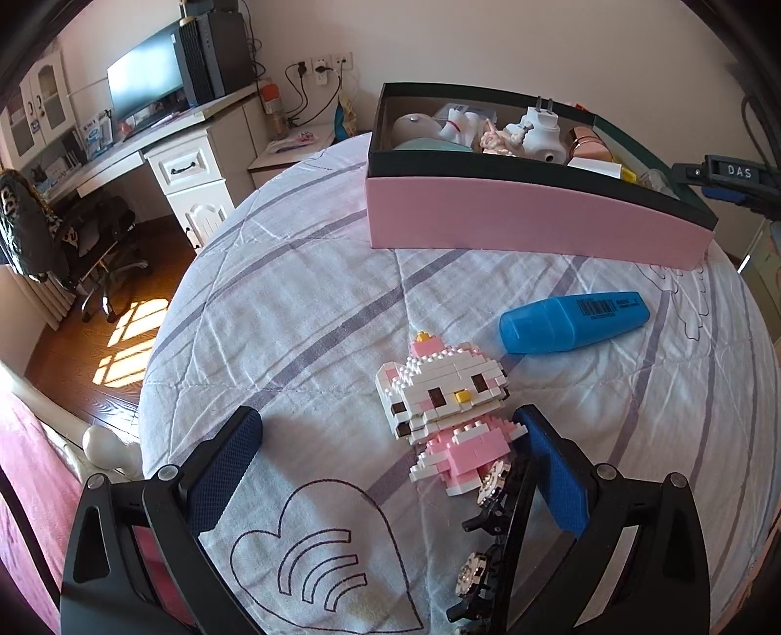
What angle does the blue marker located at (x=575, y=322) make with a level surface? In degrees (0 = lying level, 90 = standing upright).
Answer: 2 deg
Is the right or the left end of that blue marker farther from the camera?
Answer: Right
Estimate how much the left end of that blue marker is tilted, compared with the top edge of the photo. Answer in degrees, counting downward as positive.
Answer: 13
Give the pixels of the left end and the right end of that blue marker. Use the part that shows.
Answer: (x=500, y=338) and (x=648, y=305)
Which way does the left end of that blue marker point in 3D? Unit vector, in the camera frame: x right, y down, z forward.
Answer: [-0.98, 0.15, -0.12]
